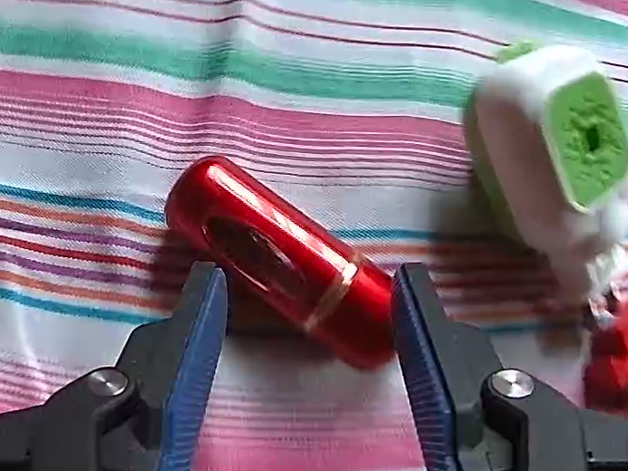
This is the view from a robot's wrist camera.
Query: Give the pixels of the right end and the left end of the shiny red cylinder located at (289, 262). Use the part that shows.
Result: (398, 348) and (183, 172)
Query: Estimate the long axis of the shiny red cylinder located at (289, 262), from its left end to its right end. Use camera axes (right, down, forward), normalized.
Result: x=0.77, y=0.63, z=-0.01
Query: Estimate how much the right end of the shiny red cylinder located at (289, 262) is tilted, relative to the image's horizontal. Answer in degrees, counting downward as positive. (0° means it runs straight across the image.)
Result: 39
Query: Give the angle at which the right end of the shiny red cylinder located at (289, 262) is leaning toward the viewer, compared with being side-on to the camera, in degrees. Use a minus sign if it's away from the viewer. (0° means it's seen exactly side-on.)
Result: 1
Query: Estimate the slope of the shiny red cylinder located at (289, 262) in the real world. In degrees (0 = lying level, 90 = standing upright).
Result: 0°
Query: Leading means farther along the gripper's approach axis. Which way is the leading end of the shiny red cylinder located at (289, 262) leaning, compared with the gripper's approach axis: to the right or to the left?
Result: left
